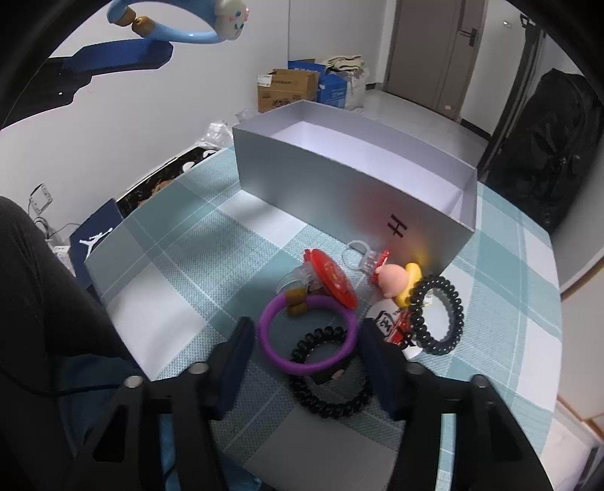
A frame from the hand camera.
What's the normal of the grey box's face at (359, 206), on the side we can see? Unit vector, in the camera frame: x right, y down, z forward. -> x=-0.57, y=0.62, z=-0.53
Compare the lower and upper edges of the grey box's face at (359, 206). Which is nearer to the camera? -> the upper edge
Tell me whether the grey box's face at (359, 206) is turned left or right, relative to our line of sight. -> left
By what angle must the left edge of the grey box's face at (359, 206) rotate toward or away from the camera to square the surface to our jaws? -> turn it toward the camera by 34 deg
